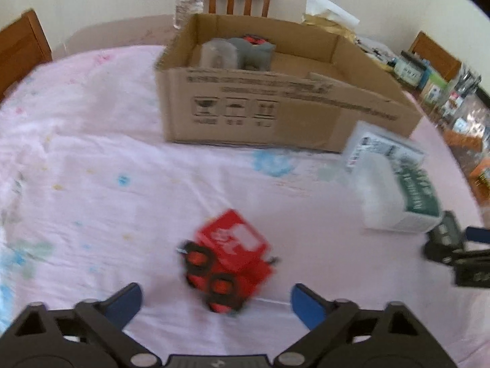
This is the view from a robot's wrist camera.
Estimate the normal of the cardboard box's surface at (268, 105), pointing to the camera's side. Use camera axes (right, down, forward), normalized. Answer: (0.06, 0.77, -0.63)
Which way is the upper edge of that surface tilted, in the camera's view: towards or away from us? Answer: towards us
